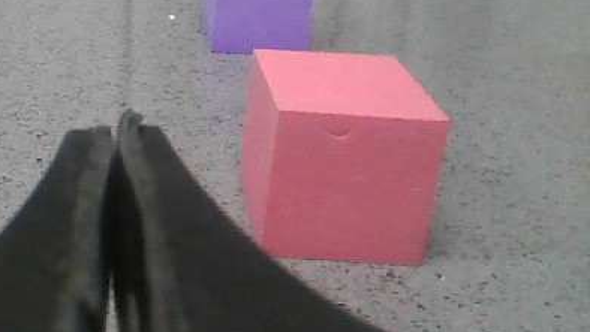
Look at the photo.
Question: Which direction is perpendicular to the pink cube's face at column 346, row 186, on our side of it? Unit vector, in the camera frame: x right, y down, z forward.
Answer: (0.15, 0.52, -0.84)

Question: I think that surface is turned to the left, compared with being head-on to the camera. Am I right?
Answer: No

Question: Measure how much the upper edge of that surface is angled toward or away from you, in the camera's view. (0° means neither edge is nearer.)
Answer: 34 degrees toward

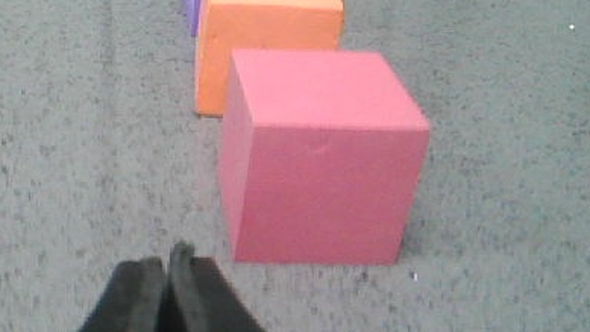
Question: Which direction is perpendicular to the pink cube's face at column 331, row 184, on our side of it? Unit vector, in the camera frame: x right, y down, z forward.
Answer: (0.17, 0.58, -0.79)

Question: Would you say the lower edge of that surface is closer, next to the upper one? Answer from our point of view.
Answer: No

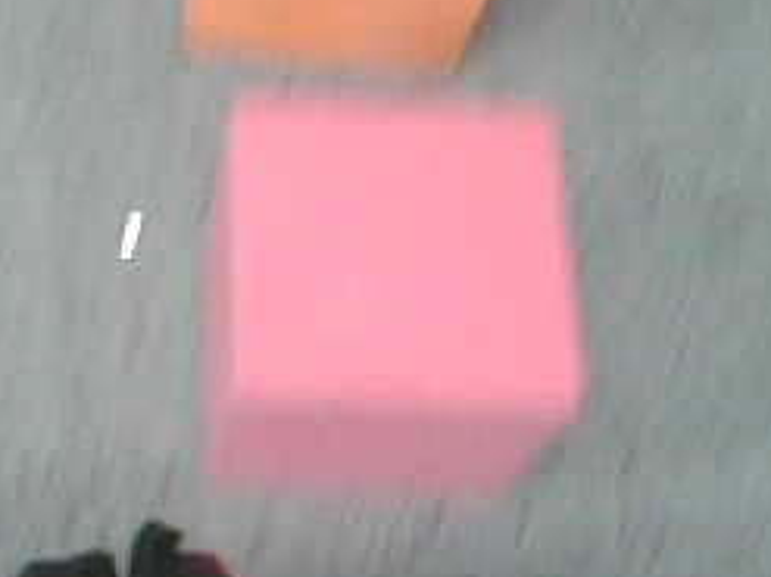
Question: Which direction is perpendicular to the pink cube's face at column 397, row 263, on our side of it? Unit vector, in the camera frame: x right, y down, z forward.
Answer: (0.12, -0.41, -0.91)

